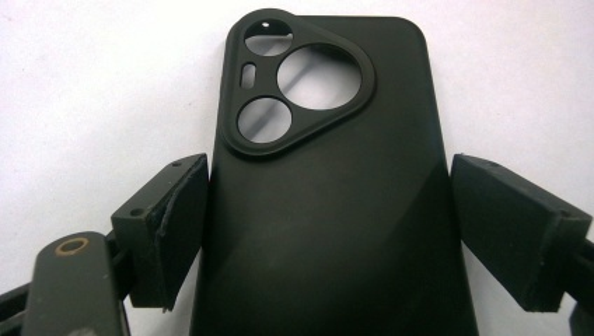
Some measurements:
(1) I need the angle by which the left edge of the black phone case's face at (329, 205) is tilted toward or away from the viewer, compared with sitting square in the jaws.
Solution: 1 deg away from the viewer.
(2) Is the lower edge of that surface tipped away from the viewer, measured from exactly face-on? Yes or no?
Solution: No.
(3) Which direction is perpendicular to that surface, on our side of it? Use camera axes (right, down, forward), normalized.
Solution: x=-0.02, y=-0.33, z=-0.94
